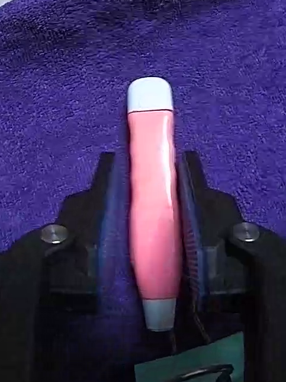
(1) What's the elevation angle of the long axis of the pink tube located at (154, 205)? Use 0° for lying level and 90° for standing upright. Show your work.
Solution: Ends: upper (149, 77); lower (158, 331)
Axis, lower to upper (right, down, forward): [-0.03, -0.99, 0.16]
Up: [-0.07, -0.15, -0.99]
Result: 1°
